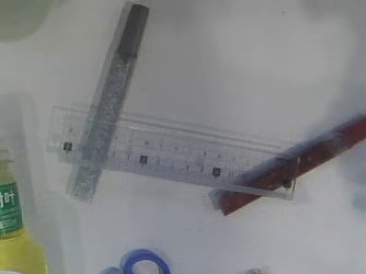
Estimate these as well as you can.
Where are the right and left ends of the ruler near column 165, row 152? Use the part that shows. column 297, row 174 and column 48, row 132
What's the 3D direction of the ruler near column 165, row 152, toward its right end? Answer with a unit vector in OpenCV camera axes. [0.90, 0.17, 0.40]
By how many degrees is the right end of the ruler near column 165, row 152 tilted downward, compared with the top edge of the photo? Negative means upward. 10
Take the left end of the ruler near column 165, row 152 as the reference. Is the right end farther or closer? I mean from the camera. farther
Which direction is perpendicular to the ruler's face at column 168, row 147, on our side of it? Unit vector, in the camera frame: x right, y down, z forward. [0.40, -0.02, -0.92]
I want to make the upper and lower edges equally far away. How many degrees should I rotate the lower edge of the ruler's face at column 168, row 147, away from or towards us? 0°
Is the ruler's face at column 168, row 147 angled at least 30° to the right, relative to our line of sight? no
